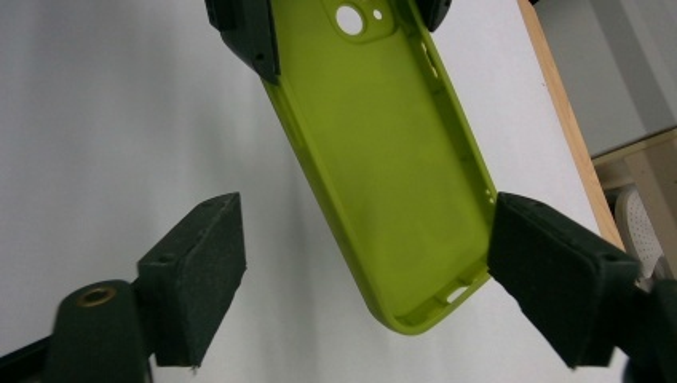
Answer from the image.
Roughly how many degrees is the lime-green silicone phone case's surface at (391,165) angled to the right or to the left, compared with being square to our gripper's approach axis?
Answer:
to the right by 25°
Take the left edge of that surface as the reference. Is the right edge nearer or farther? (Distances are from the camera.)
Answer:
farther
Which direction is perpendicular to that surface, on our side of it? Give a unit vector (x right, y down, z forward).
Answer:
[0.39, -0.11, -0.91]
